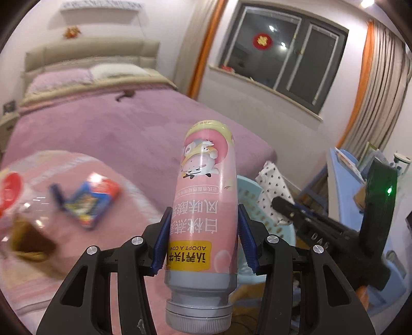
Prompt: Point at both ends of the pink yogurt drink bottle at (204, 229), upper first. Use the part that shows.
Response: (212, 120) and (195, 334)

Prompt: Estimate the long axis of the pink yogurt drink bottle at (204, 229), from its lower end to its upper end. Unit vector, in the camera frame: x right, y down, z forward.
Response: (0.07, -0.82, 0.56)

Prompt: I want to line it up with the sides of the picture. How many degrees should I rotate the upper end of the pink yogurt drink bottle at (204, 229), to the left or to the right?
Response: Turn it 5 degrees to the left

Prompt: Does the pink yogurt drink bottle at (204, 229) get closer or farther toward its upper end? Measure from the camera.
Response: Farther

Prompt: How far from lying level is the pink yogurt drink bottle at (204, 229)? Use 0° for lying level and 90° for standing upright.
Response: 19 degrees

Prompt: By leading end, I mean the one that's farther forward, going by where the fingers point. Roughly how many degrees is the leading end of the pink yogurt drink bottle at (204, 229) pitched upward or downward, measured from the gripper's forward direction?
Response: 42 degrees upward

